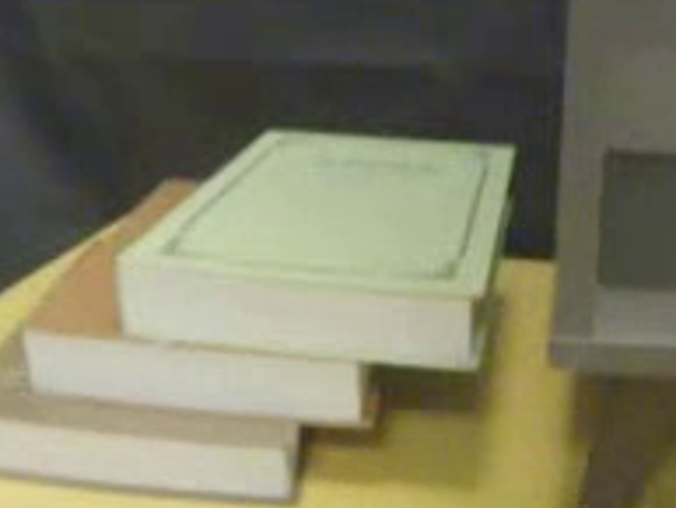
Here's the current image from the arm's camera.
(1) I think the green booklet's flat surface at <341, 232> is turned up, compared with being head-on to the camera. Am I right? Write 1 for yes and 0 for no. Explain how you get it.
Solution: Normal (right, down, forward): x=0.00, y=-0.91, z=-0.41
Result: 1
